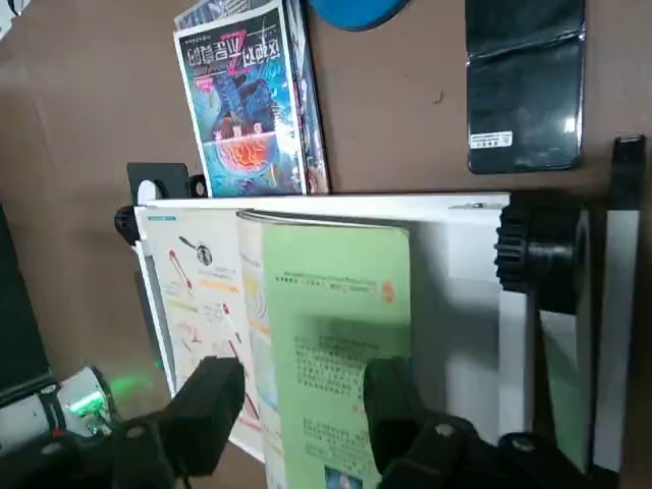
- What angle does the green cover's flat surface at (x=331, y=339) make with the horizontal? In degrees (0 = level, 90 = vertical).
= 10 degrees
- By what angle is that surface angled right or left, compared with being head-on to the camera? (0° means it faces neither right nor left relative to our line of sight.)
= 34 degrees left
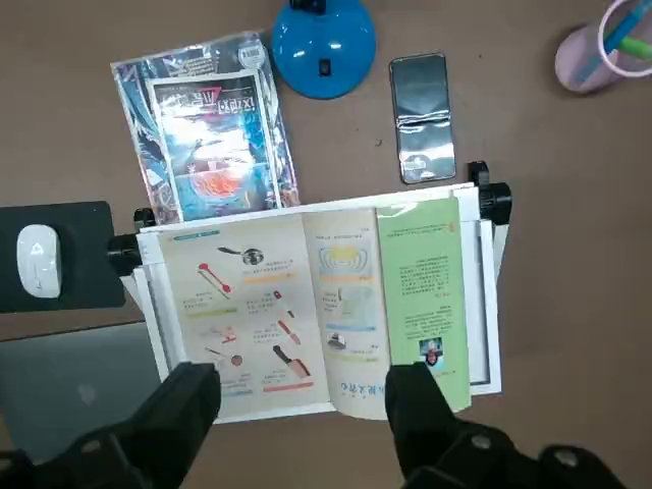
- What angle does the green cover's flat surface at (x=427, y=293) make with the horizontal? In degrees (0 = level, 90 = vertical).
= 10 degrees
